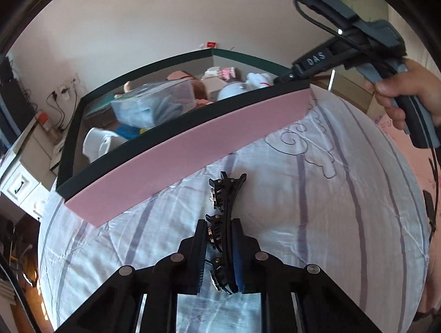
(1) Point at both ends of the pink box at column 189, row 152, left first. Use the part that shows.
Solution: column 73, row 220 and column 314, row 99
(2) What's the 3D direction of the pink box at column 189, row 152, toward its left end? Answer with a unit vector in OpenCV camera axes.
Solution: (-0.83, 0.45, -0.32)
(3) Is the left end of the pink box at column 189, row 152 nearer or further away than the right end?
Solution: Nearer
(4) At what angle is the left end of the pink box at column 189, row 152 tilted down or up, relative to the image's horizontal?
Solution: Down by 27°
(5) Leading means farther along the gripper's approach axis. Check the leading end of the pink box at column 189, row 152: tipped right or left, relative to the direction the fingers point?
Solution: Right
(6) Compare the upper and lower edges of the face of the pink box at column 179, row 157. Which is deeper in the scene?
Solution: Lower
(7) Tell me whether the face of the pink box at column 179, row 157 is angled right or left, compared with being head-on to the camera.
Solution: Right
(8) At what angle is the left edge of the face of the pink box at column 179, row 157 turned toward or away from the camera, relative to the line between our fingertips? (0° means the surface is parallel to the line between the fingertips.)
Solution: Toward by 32°
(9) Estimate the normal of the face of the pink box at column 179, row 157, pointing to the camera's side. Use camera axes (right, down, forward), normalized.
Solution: (0.55, 0.60, -0.58)
